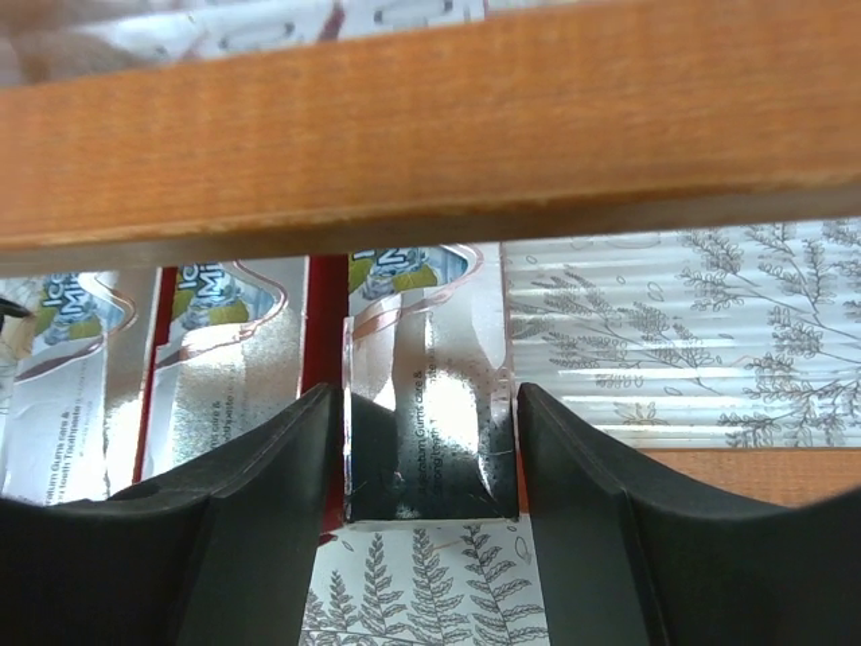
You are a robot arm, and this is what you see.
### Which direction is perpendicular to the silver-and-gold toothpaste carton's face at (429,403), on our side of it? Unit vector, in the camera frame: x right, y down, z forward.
x=-0.08, y=-0.28, z=-0.96

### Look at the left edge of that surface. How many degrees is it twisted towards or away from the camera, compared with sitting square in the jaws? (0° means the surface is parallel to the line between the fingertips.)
4° away.

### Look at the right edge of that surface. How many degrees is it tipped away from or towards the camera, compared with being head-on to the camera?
5° towards.

